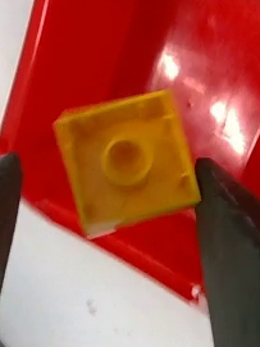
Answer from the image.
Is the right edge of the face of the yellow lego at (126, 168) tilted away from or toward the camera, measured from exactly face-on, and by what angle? Toward the camera by 5 deg.
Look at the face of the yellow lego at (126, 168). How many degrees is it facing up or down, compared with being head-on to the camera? Down by 3 deg.
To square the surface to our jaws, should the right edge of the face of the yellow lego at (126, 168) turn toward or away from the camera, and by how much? Turn it away from the camera by 5 deg.
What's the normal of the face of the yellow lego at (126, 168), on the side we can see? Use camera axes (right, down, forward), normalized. [-0.08, 0.06, -0.99]
